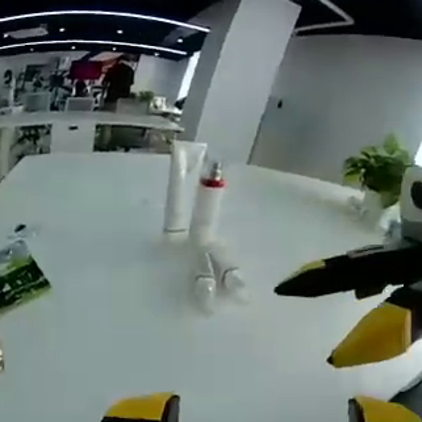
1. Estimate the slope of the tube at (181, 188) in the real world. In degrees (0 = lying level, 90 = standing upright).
87 degrees
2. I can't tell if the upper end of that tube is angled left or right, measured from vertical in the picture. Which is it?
right
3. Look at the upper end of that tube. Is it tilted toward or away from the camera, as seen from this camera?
toward
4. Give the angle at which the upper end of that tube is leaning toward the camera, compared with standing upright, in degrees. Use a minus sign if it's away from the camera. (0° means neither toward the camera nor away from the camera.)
-3
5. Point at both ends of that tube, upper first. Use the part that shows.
(189, 141) and (175, 235)
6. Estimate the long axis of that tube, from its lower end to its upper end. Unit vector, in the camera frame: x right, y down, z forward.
[0.16, -0.93, -0.32]
